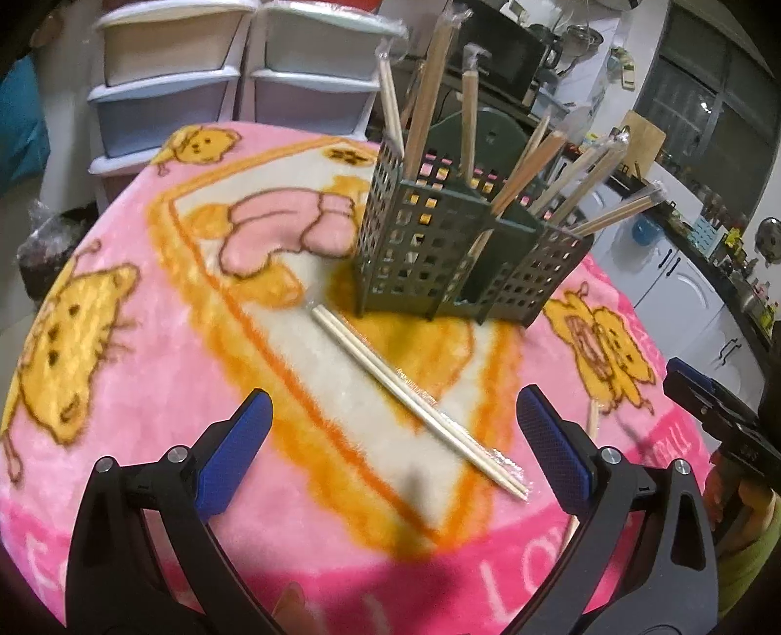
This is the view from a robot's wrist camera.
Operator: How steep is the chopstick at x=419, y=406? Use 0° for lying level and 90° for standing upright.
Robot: 1 degree
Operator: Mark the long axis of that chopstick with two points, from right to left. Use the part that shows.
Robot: x=528, y=497 and x=314, y=306
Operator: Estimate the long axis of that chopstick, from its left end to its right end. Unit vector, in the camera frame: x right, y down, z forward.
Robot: x=0.72, y=0.62, z=-0.30
